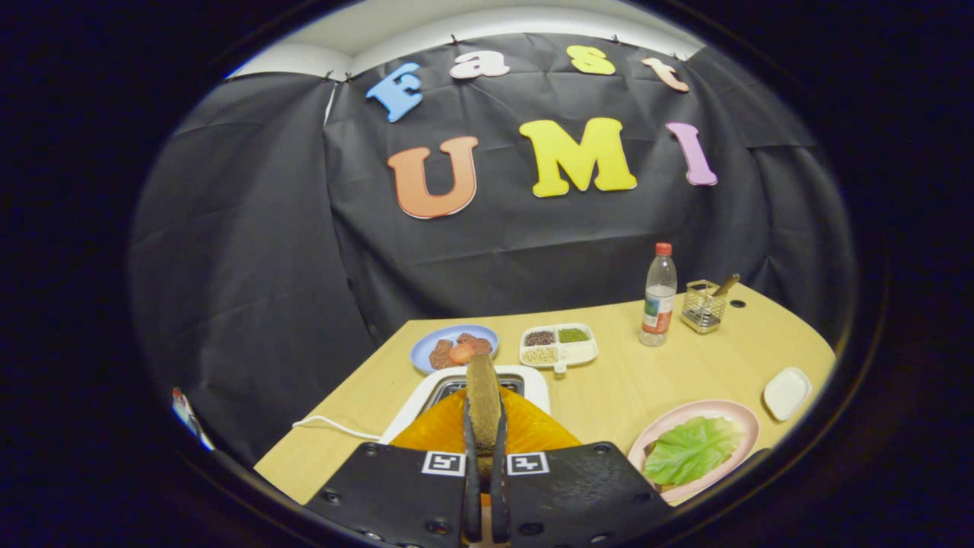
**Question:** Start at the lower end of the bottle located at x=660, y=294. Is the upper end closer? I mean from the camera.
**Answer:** Yes

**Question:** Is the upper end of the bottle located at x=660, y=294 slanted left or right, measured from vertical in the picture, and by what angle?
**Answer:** 7 deg right

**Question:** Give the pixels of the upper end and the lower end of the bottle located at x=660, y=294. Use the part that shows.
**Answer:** x=663, y=242 and x=650, y=346

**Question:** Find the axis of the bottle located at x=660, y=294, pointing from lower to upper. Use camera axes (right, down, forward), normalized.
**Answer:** (-0.05, -0.98, -0.16)

